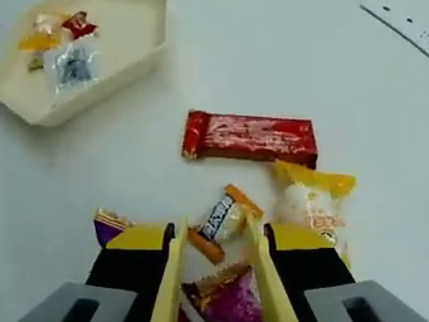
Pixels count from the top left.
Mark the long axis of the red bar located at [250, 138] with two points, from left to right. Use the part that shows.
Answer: [183, 134] and [317, 141]
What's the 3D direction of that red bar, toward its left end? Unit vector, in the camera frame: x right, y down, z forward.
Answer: (-0.98, -0.08, 0.16)
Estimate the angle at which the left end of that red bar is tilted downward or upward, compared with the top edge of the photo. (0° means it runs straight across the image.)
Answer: Upward by 3°
